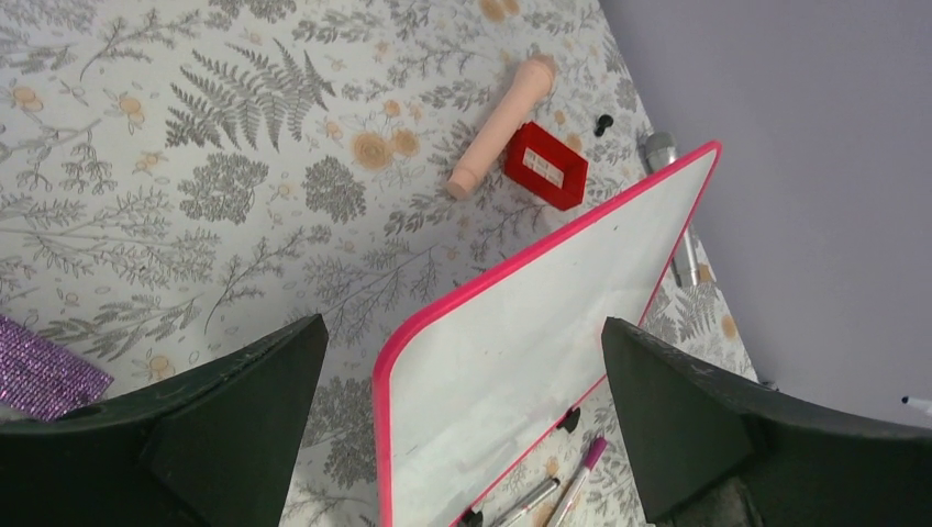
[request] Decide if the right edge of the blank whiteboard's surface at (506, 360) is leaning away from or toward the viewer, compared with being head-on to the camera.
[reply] Away.
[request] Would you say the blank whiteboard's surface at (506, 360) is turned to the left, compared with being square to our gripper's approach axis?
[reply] No.
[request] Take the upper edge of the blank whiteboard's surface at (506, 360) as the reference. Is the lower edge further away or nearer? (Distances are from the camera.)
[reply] Further away.
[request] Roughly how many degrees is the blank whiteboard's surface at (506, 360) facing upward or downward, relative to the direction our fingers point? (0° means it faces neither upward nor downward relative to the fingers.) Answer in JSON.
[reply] {"direction": "up", "degrees": 4}
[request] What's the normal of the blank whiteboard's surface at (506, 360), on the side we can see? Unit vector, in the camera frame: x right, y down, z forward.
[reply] x=0.70, y=0.51, z=-0.51
